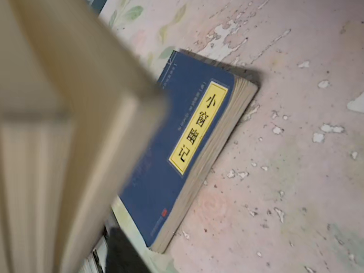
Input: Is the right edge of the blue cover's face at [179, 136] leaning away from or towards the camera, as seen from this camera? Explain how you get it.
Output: Normal (right, down, forward): [-0.73, -0.30, -0.62]
Result: towards
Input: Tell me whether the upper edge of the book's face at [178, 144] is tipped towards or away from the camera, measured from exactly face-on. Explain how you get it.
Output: Normal (right, down, forward): [-0.73, -0.30, -0.62]
Result: away
